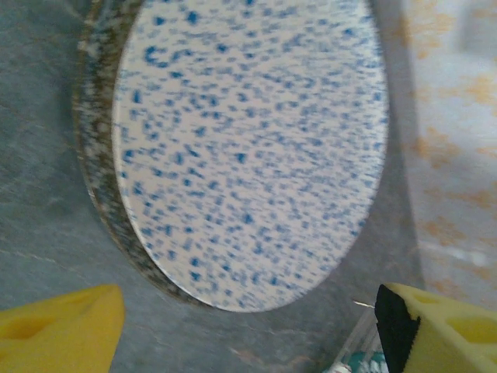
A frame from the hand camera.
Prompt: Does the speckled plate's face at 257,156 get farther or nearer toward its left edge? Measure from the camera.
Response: Nearer

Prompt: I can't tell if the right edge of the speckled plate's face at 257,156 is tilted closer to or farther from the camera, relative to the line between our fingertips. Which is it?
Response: Farther from the camera

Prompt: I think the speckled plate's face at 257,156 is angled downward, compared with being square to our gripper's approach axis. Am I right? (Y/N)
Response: N

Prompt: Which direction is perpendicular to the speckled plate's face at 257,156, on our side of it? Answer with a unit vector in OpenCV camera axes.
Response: (0.64, 0.18, -0.75)

